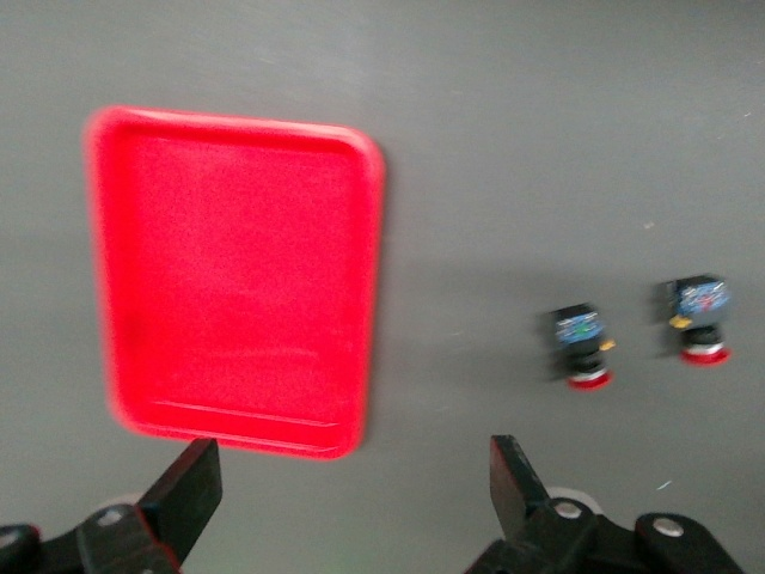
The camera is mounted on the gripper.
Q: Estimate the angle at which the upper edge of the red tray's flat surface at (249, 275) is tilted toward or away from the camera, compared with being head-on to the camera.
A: Toward by 14 degrees
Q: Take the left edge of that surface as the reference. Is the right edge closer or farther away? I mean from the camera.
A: Closer
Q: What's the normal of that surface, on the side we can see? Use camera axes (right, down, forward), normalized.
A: [-0.10, 0.25, -0.96]
